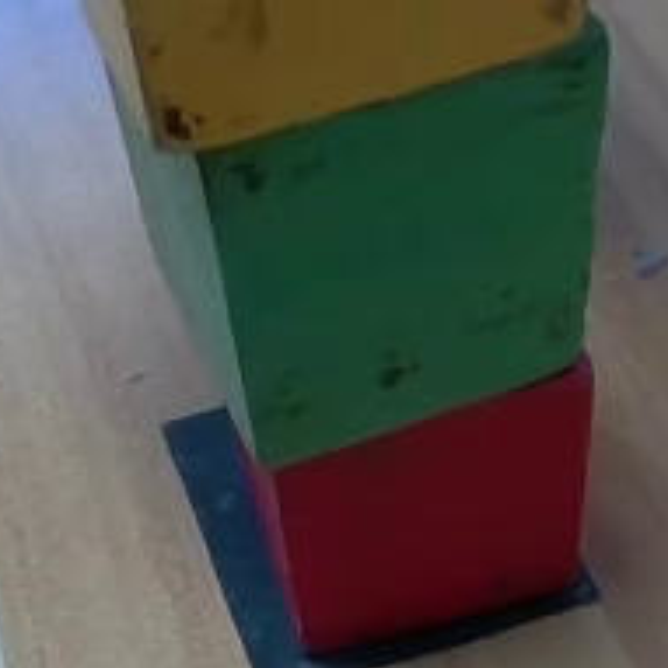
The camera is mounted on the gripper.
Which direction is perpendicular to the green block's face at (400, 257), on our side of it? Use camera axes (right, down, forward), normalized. (0.28, 0.61, -0.74)
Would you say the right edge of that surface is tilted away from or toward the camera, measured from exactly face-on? Away from the camera
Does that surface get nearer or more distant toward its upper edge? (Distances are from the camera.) Nearer
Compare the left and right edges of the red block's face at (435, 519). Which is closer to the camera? The left edge
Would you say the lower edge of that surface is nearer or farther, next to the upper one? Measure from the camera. Farther
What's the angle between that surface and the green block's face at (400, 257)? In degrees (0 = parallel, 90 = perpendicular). 3 degrees
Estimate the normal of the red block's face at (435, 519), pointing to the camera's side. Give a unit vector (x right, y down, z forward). (0.24, 0.60, -0.77)
